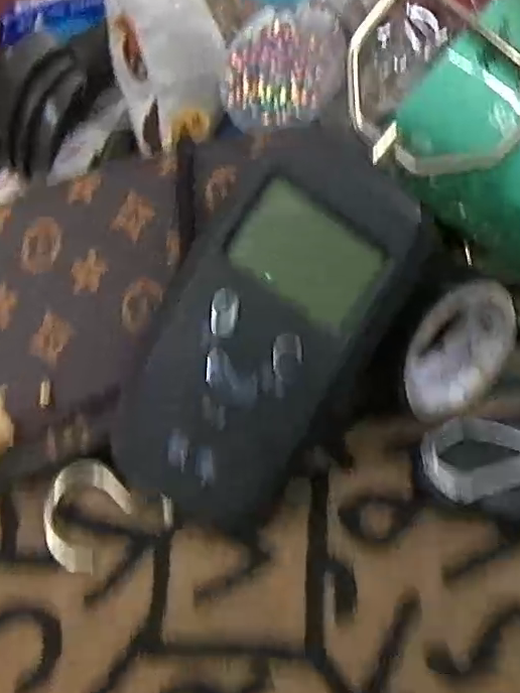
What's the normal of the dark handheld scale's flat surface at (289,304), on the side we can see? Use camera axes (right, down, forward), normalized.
x=-0.16, y=0.07, z=-0.99
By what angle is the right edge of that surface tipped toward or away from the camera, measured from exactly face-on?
7° toward
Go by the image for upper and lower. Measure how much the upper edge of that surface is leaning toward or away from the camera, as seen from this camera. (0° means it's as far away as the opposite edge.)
1° toward
